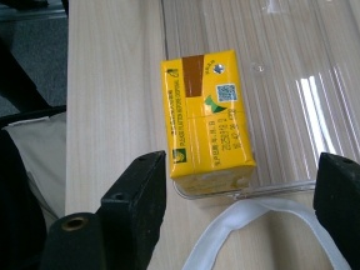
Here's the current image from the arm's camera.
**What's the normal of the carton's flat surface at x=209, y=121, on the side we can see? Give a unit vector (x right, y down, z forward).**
x=-0.18, y=-0.33, z=-0.93

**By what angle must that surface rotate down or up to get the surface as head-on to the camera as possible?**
Turn it down by 22°

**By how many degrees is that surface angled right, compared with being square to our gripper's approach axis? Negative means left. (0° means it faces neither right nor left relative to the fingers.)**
-4

